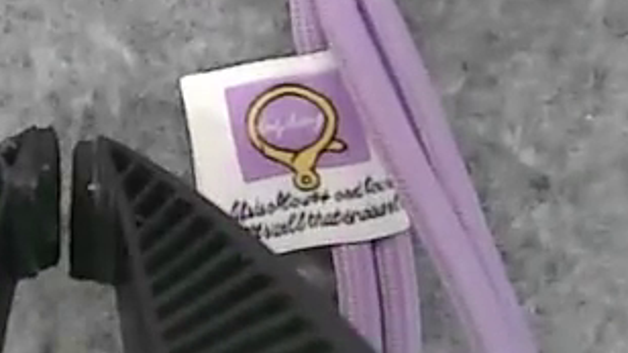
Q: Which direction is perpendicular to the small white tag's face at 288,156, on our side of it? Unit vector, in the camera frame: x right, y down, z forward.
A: [0.22, 0.07, -0.97]
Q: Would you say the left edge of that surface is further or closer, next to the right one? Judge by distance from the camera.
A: Closer
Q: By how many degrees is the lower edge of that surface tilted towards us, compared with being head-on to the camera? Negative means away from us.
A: -3
